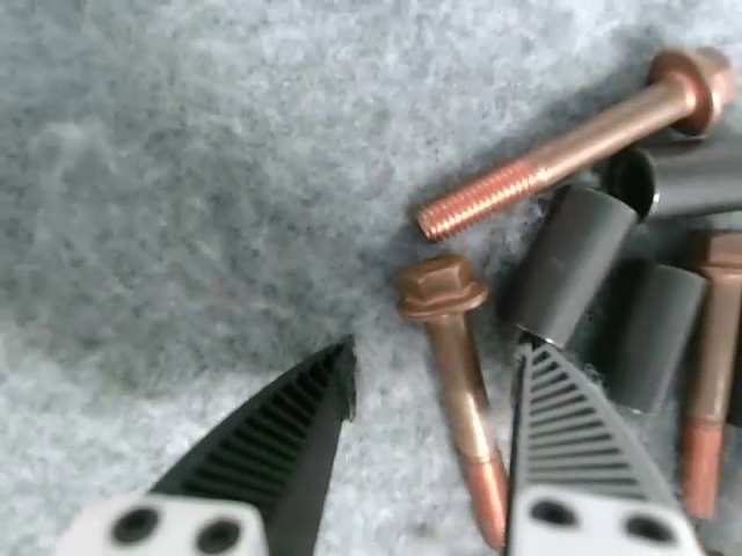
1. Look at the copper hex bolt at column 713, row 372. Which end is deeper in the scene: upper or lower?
The lower end.
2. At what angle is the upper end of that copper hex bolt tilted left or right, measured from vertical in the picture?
Right by 7 deg.
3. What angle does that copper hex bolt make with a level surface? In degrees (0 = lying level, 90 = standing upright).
6 deg.
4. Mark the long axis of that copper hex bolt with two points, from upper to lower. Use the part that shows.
column 729, row 233 and column 693, row 516
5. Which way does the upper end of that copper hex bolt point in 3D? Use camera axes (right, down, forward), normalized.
(-0.01, -0.98, -0.18)
